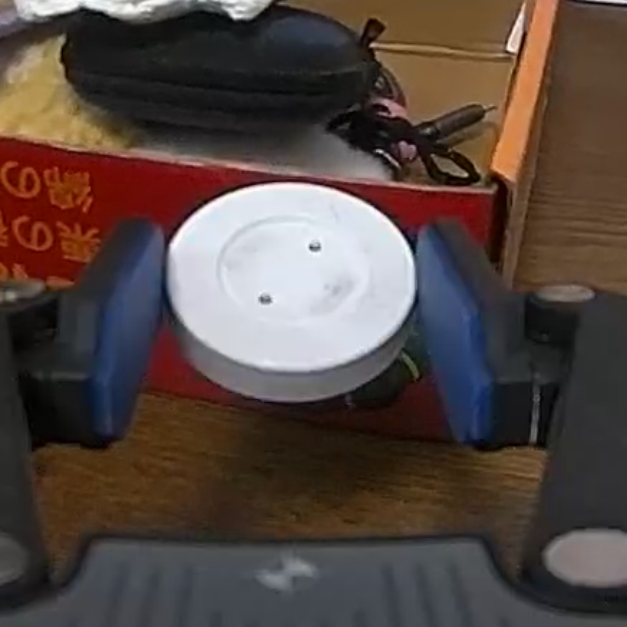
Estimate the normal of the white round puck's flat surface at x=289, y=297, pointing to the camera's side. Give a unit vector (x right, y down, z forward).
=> [0.02, -0.61, -0.79]
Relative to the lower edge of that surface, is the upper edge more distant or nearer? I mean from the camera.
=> more distant
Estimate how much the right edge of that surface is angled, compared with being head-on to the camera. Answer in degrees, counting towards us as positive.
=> 0
